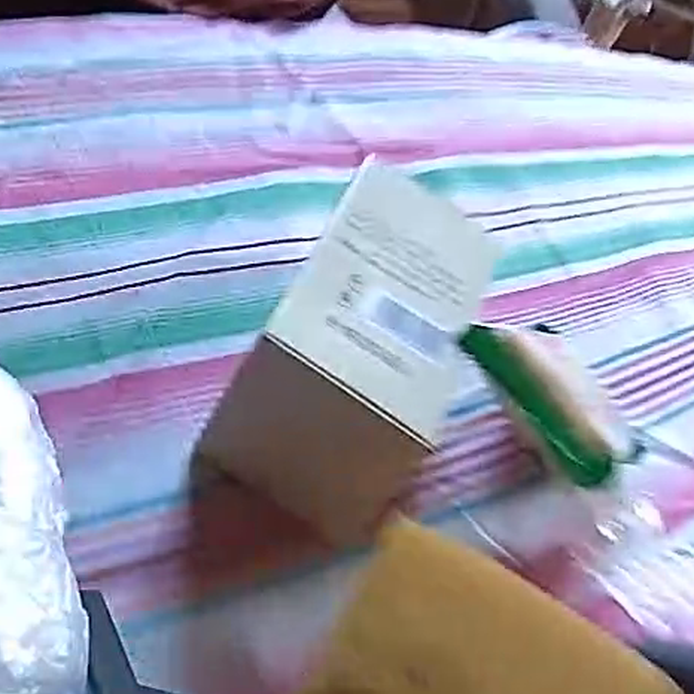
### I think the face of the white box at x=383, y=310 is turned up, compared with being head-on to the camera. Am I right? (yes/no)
Yes

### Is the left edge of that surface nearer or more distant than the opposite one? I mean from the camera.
Nearer

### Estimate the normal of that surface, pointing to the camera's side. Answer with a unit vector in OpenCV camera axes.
x=0.42, y=-0.62, z=-0.66

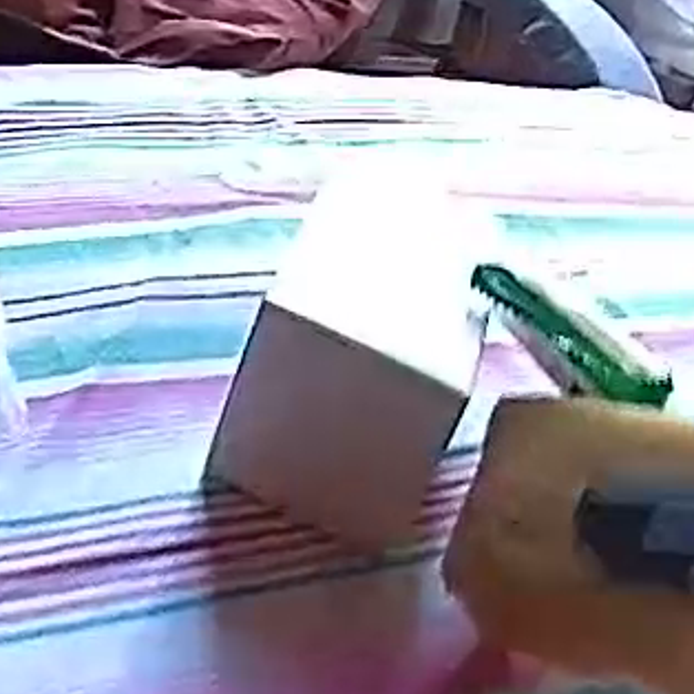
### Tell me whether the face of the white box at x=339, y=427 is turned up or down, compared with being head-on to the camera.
Down

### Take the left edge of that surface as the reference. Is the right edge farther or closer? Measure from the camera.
Closer

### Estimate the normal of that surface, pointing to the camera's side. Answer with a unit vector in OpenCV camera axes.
x=-0.19, y=0.43, z=-0.88

